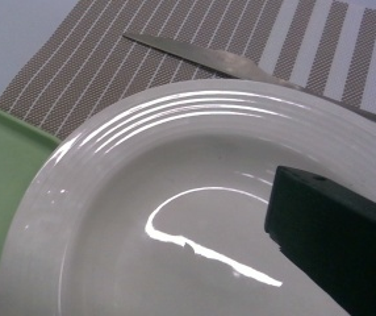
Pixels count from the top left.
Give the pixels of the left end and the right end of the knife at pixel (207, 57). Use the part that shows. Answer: (124, 32) and (301, 87)
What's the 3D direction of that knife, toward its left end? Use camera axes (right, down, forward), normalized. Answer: (-0.92, -0.38, -0.07)
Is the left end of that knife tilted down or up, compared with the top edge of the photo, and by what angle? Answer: 17° up
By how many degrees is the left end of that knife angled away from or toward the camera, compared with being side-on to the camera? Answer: 0°
